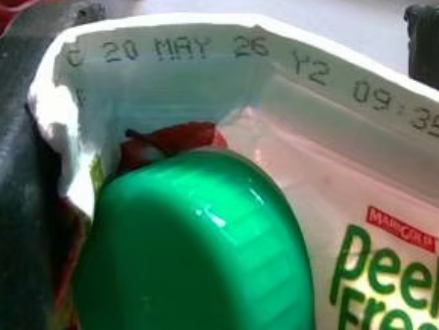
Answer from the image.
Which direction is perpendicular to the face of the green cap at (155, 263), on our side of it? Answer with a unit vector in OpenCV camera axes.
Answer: (-0.41, 0.25, -0.88)
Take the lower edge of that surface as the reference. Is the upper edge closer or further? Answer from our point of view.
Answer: Closer.
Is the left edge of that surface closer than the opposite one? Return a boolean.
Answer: False
